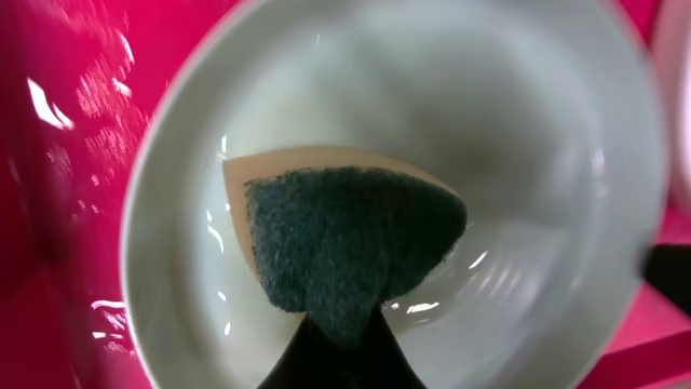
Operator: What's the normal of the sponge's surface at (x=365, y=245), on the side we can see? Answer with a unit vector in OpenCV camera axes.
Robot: (0.29, -0.09, -0.95)
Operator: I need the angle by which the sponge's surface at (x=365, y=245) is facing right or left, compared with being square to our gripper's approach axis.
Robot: Right by 20°
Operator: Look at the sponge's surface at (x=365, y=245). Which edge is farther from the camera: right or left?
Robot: Right
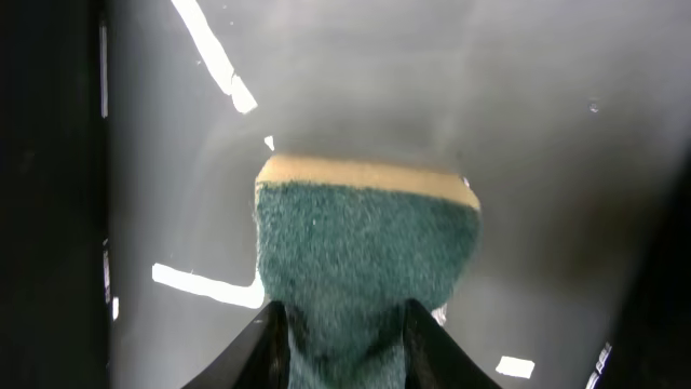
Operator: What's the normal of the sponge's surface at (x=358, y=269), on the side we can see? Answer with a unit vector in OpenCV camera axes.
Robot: (-0.04, 0.22, -0.97)
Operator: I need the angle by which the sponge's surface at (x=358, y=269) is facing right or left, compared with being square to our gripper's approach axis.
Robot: Left by 2°
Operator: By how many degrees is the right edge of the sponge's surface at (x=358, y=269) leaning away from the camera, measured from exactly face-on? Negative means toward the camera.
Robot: 0
